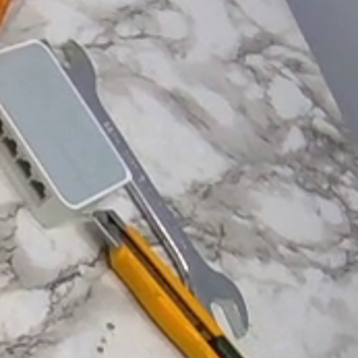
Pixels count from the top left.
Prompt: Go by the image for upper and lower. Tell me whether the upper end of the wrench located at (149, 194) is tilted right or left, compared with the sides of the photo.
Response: Left.

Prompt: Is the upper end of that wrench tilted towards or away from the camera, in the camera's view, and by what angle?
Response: 4° away from the camera.

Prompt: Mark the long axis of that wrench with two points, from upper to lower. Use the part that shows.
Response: (59, 49) and (237, 338)

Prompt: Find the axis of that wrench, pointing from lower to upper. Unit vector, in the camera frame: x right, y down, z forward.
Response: [-0.53, -0.85, 0.06]

